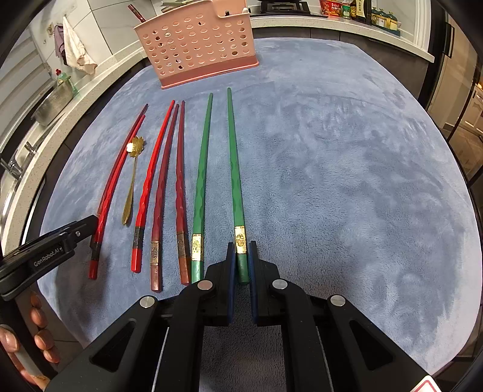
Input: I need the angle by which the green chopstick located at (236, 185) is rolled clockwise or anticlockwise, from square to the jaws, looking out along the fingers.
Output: 7 degrees anticlockwise
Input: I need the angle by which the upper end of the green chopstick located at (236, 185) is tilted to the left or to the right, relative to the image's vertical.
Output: 5 degrees to the left
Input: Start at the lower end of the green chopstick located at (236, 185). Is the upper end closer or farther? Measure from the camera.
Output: farther
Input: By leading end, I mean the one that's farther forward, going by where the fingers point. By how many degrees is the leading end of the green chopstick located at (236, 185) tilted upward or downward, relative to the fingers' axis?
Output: 46 degrees upward
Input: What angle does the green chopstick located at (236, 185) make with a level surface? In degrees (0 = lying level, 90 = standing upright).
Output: 1 degree
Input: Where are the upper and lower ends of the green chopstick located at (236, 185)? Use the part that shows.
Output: (229, 87) and (244, 284)
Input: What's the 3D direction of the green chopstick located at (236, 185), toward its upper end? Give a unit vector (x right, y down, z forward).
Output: x=-0.08, y=-0.85, z=0.52
